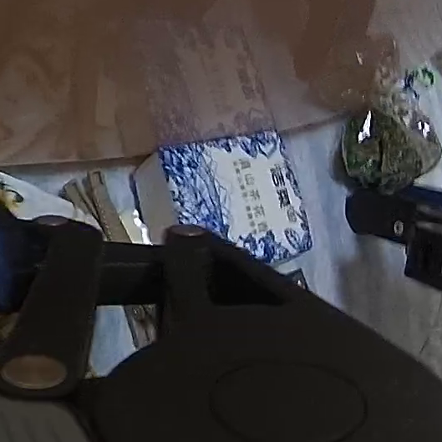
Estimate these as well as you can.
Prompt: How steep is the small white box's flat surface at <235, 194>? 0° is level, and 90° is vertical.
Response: 2 degrees

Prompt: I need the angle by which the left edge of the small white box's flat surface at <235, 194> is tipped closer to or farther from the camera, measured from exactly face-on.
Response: closer by 43 degrees

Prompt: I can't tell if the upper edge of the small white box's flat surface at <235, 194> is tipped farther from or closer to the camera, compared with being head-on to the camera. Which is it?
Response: farther

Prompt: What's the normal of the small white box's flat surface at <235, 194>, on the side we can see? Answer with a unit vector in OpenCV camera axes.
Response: (0.64, -0.29, -0.71)

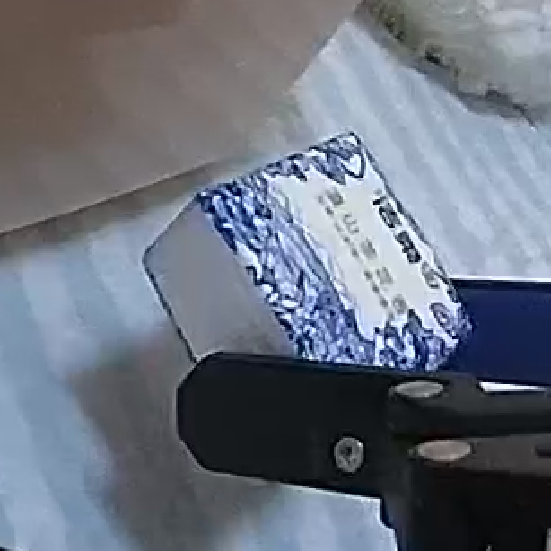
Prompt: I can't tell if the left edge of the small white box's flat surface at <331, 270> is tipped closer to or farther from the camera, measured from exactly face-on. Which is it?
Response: closer

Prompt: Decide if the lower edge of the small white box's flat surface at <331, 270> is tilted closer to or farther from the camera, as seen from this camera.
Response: closer

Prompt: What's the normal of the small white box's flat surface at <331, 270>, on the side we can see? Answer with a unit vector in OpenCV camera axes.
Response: (0.64, -0.53, -0.55)

